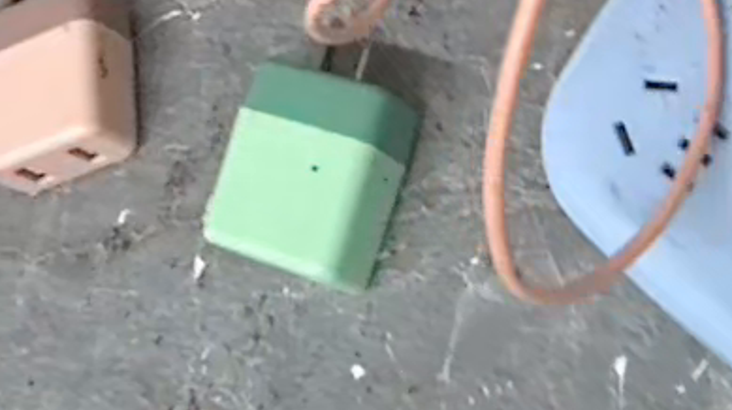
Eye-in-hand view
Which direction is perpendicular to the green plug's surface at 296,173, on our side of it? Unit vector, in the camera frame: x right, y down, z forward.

x=-0.43, y=-0.26, z=-0.87

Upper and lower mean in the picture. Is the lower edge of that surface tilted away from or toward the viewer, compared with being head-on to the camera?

toward

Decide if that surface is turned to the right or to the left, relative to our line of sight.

left

